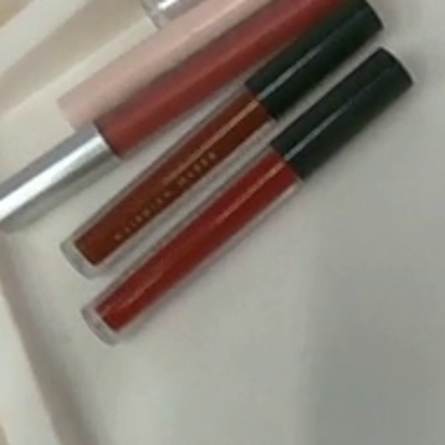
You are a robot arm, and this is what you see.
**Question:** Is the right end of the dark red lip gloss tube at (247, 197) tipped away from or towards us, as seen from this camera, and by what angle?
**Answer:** 5° towards

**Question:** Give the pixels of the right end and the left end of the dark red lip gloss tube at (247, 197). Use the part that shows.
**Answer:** (402, 65) and (91, 329)

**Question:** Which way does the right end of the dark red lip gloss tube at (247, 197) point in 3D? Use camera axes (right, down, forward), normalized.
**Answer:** [0.76, -0.64, -0.13]

